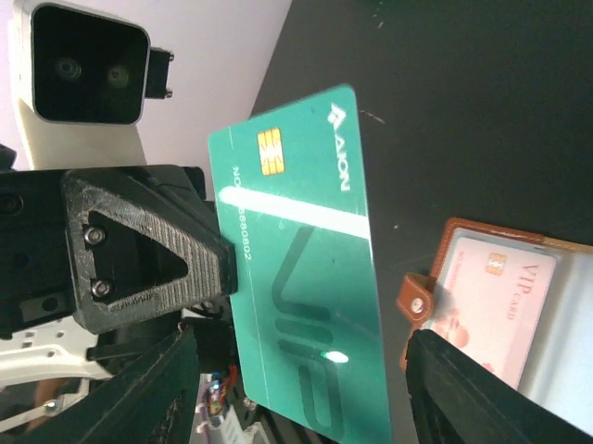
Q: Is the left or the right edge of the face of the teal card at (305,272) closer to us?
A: Right
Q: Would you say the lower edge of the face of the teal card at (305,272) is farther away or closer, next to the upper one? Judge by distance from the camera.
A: Farther away
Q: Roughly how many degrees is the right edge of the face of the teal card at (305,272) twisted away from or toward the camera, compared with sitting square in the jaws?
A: Toward by 39 degrees
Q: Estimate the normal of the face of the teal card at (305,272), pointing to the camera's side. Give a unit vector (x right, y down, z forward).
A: (-0.64, 0.16, -0.75)
